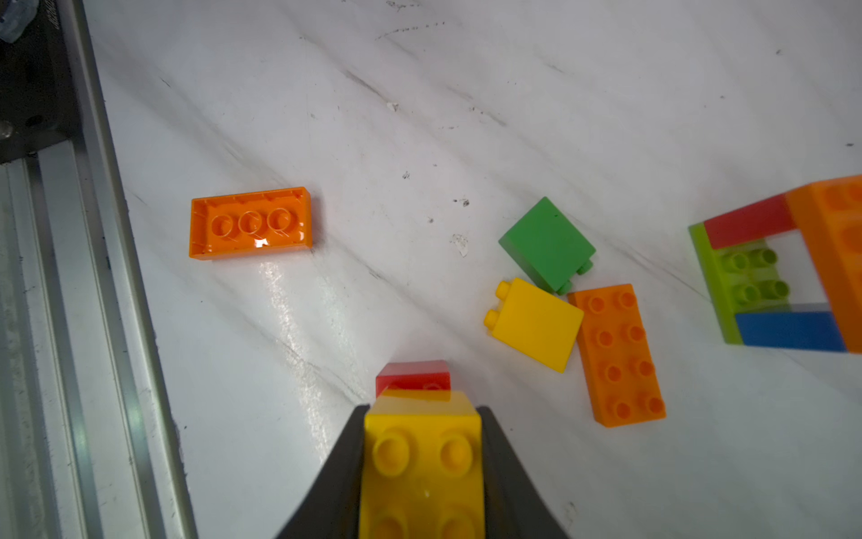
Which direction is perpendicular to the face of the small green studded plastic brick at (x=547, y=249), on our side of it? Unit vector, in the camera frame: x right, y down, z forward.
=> (0.01, -0.16, -0.99)
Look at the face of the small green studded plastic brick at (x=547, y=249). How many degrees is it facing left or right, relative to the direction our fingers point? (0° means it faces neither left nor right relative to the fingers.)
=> Left by 1°.
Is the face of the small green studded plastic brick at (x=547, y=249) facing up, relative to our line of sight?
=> Yes.
